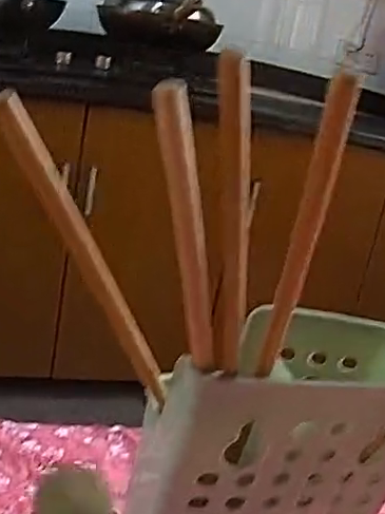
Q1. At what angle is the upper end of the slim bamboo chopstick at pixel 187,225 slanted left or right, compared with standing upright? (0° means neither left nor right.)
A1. Left by 15 deg.

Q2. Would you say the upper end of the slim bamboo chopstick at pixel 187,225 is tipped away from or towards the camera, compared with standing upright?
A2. Towards the camera.

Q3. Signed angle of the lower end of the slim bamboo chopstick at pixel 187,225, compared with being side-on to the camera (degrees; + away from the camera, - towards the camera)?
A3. 45

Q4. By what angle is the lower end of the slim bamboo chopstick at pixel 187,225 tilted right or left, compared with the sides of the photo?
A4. Right by 7 deg.

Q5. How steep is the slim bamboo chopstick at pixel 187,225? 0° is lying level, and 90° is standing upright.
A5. 59 deg.

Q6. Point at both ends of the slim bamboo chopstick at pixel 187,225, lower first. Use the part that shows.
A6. 203,371 and 167,80

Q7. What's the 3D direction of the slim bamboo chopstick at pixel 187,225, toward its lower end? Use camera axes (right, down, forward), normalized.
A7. [0.07, 0.70, 0.71]

